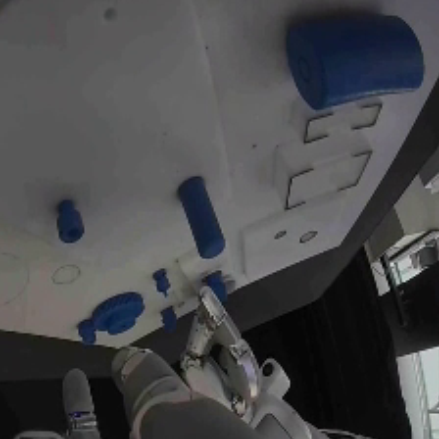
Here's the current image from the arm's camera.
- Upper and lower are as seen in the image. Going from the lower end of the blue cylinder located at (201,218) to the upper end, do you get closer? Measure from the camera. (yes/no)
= No.
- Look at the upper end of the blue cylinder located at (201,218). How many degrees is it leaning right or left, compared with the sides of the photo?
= Left by 20 degrees.
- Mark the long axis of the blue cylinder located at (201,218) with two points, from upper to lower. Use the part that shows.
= (187,180) and (215,256)
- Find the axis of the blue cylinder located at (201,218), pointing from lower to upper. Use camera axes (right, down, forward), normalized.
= x=-0.36, y=-0.83, z=0.42
